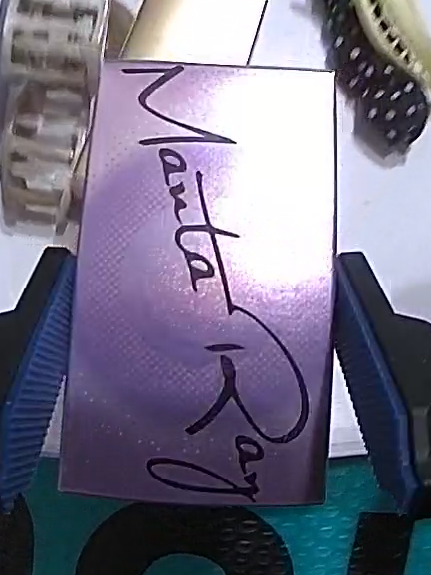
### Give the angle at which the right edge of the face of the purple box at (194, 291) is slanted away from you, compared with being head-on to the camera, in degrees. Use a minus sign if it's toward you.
0

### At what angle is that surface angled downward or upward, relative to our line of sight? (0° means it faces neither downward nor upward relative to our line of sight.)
Upward by 3°

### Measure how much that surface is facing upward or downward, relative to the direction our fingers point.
Upward by 36°

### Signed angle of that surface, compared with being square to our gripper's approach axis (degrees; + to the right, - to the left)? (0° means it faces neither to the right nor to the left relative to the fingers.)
0

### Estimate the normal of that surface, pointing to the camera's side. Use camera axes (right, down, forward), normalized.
(0.04, -0.07, -1.00)

